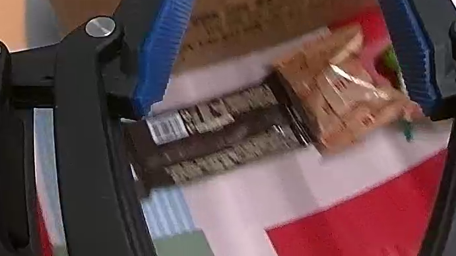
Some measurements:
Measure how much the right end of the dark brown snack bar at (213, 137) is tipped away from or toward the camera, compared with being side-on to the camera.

Toward the camera by 2°

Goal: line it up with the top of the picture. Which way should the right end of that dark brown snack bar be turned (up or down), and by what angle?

Turn it down by 17°

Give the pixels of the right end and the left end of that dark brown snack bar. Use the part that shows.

(295, 107) and (129, 159)

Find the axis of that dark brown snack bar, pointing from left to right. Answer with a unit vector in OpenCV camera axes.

(0.93, -0.36, 0.01)

